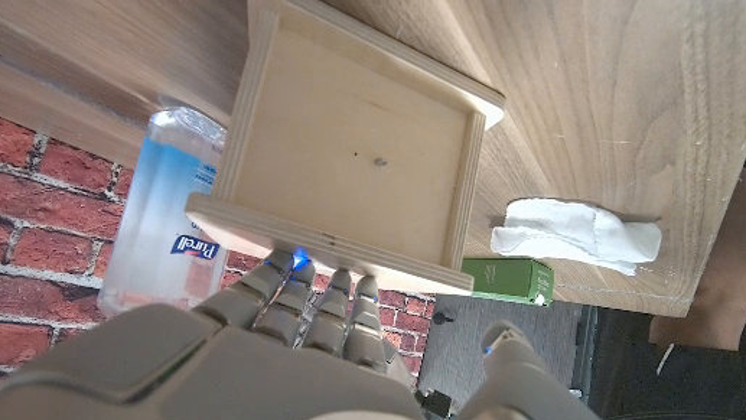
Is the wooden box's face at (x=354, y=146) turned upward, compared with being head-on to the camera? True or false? true
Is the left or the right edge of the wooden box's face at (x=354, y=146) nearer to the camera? left
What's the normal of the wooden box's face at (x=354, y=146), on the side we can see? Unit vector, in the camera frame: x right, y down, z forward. [0.31, -0.24, -0.92]
